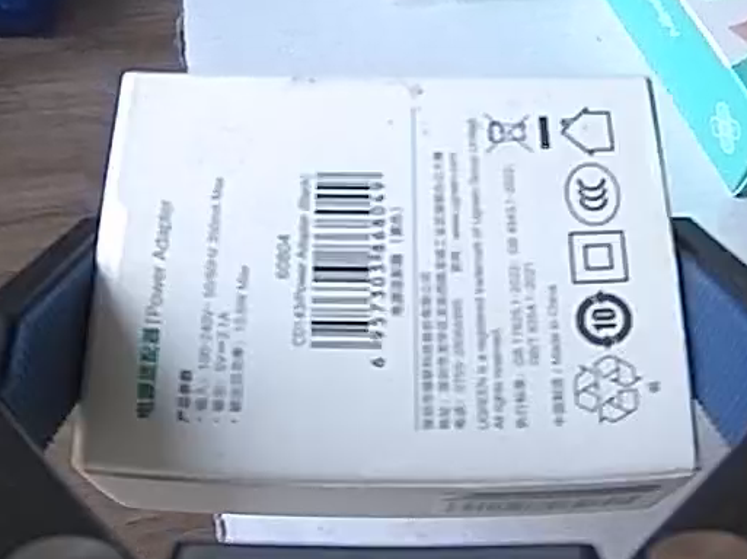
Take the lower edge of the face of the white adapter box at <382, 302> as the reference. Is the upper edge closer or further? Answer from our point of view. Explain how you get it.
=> Normal (right, down, forward): x=0.00, y=-0.35, z=-0.94
Result: further
